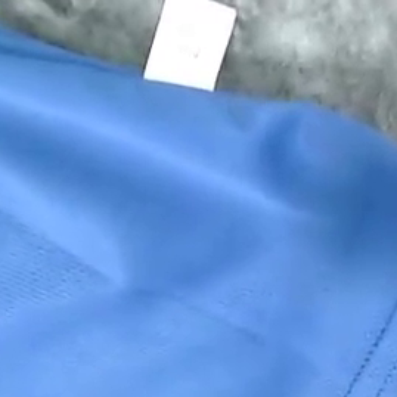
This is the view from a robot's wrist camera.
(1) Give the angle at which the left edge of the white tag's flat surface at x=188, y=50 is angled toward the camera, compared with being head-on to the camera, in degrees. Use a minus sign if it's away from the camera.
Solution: -5
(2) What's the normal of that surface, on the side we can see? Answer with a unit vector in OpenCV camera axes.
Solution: x=-0.08, y=0.29, z=-0.95
